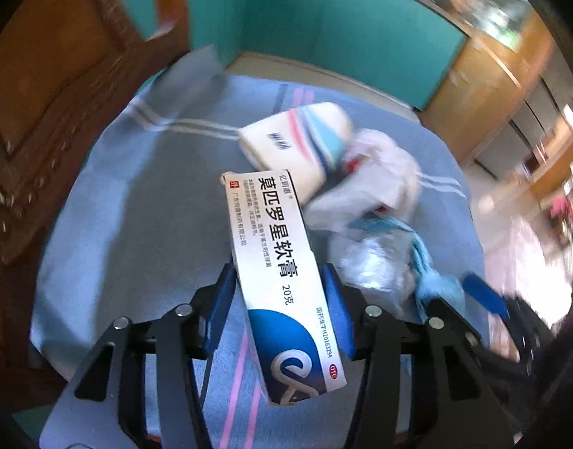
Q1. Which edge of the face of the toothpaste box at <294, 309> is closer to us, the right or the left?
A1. left

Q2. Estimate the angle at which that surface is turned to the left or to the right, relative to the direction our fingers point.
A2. right by 7 degrees

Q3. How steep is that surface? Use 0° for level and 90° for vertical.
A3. 4 degrees

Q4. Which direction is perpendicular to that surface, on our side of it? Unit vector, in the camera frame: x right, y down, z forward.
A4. x=0.15, y=-0.35, z=-0.92

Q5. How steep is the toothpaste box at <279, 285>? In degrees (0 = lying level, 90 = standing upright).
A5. 3 degrees

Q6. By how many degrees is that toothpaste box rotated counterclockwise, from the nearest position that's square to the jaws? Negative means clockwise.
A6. 15

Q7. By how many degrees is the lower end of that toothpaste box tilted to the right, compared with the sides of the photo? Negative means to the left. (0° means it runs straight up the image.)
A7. 13

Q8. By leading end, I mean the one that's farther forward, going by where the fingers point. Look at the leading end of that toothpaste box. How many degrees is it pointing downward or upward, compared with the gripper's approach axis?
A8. up by 52 degrees

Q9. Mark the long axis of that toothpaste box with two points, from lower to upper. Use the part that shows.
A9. <306, 400> and <254, 166>

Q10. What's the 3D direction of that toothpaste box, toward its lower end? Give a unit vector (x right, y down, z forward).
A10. x=0.23, y=0.92, z=-0.32

